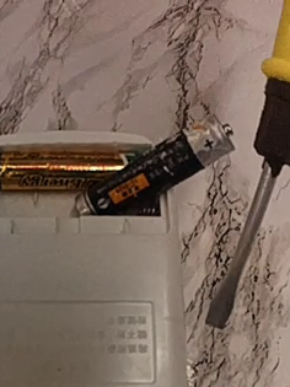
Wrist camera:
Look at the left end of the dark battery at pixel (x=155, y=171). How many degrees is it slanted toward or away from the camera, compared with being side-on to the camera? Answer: Away by 6 degrees
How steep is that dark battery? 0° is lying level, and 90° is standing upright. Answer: 3 degrees
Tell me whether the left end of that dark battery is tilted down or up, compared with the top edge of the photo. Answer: Down
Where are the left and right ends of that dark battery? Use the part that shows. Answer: (x=80, y=215) and (x=231, y=129)
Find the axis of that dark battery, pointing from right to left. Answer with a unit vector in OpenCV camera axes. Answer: x=-0.86, y=0.49, z=0.15
